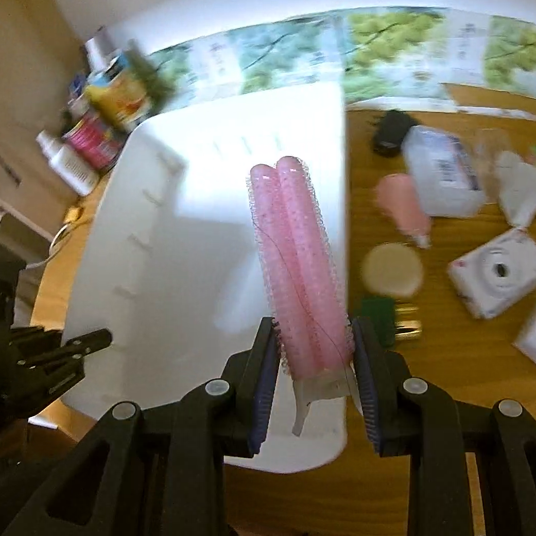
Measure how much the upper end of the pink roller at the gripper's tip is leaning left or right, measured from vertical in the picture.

14° left.

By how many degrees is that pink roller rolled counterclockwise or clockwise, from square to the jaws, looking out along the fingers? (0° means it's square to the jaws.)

16° counterclockwise.

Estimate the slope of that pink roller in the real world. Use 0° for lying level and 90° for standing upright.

15°.

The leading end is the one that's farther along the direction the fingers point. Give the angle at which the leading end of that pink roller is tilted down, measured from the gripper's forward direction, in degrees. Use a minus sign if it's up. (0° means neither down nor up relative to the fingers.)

-63

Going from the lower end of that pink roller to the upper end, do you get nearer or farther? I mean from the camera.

Farther.

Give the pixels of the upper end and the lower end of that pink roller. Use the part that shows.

(274, 159) and (327, 373)

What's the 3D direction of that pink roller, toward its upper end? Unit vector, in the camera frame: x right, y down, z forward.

(-0.22, -0.96, 0.18)

